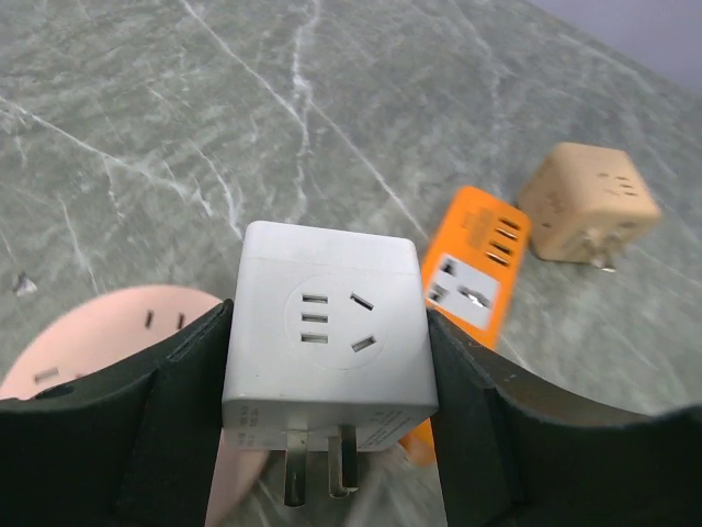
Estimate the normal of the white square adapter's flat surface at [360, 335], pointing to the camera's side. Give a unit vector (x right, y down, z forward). x=0.23, y=-0.55, z=-0.80
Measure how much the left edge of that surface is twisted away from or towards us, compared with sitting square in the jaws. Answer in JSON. {"direction": "towards", "degrees": 13}
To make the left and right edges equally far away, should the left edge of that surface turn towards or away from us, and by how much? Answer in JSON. {"turn": "away", "degrees": 16}
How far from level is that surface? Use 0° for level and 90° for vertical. 1 degree
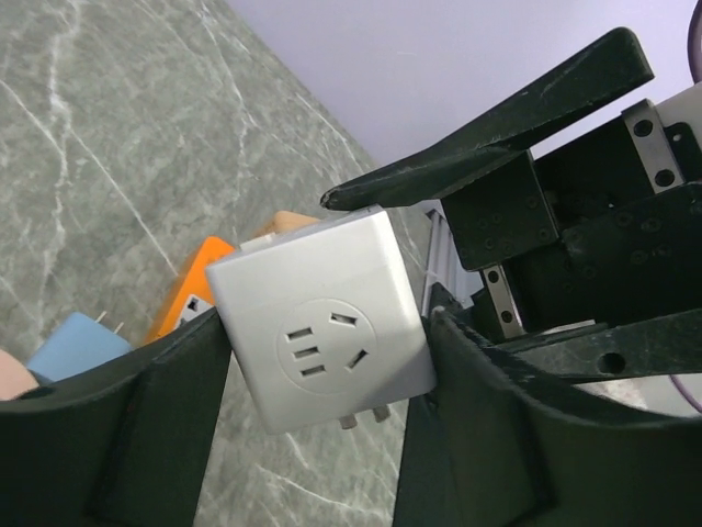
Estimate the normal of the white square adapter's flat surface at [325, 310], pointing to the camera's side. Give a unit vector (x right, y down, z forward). x=0.03, y=0.16, z=-0.99
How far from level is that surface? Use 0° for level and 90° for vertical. 60 degrees
